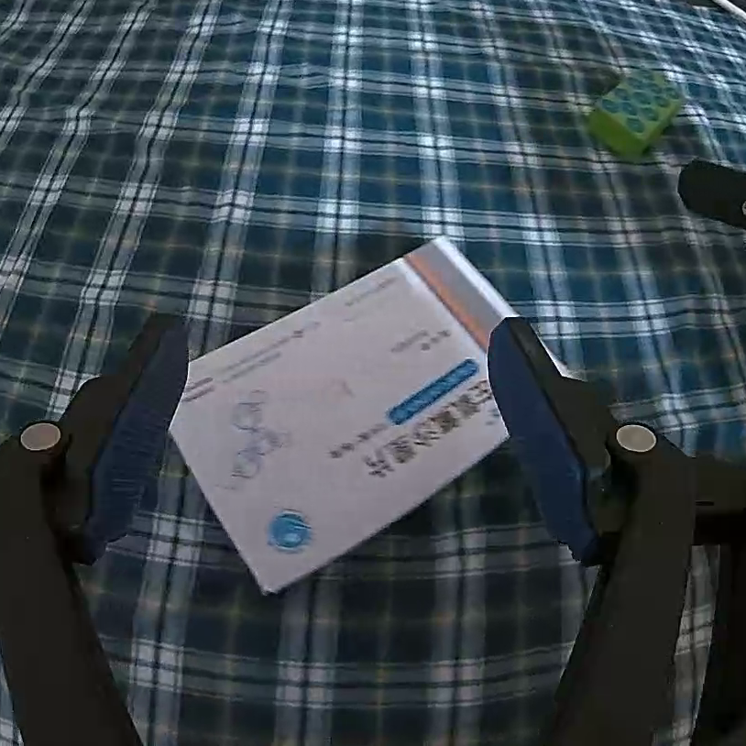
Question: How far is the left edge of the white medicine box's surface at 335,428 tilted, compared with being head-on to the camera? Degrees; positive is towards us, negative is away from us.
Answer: 6

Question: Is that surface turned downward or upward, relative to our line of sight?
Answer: Up.

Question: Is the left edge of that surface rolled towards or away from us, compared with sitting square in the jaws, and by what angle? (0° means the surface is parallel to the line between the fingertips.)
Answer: Towards by 4°.

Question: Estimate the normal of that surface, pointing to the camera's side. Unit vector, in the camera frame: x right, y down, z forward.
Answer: x=0.15, y=-0.39, z=-0.91

